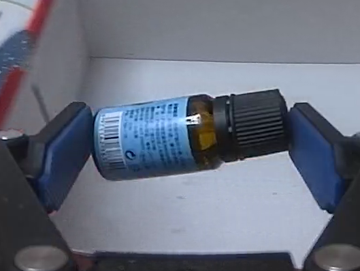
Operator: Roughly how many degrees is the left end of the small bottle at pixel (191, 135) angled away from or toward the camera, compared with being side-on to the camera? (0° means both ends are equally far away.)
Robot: 6° away from the camera
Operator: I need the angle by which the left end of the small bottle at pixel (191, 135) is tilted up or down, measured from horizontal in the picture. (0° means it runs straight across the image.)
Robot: 9° down
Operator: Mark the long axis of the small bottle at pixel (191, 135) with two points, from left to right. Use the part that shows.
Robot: (93, 149) and (288, 117)
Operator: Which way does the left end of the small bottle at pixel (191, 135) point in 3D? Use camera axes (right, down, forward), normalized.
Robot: [-0.98, 0.16, 0.12]
